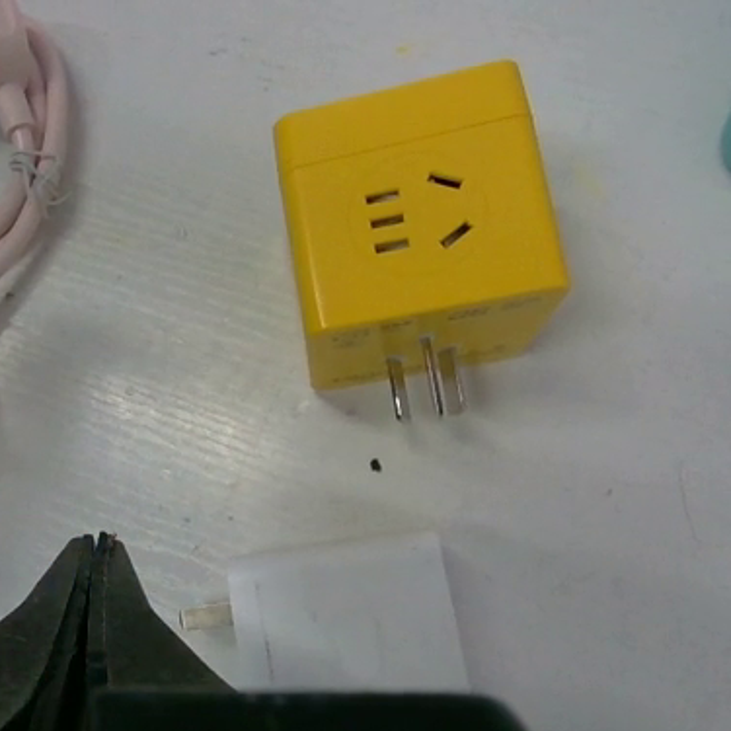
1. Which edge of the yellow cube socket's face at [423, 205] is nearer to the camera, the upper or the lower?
lower
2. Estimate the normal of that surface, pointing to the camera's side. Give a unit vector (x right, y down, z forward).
x=0.03, y=-0.26, z=-0.97
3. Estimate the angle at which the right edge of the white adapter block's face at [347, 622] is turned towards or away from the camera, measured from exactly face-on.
1° away
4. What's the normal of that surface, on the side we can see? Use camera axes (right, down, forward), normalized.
x=0.03, y=-0.29, z=-0.96
